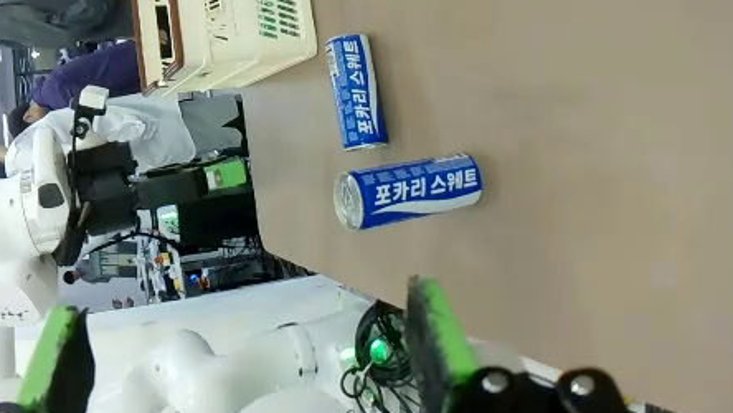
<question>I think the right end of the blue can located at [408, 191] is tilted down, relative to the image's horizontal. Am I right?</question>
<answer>no</answer>
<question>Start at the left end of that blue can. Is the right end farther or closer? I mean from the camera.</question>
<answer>farther</answer>
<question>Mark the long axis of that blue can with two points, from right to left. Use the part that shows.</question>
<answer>[481, 178] and [335, 204]</answer>
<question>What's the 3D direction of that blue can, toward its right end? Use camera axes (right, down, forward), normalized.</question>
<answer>x=0.92, y=-0.16, z=0.37</answer>
